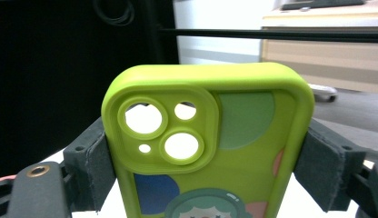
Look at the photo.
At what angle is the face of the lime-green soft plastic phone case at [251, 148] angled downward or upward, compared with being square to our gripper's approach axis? downward by 8°
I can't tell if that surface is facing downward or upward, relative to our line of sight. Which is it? downward
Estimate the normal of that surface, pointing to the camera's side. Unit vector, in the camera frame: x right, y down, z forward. [0.05, 0.43, -0.90]
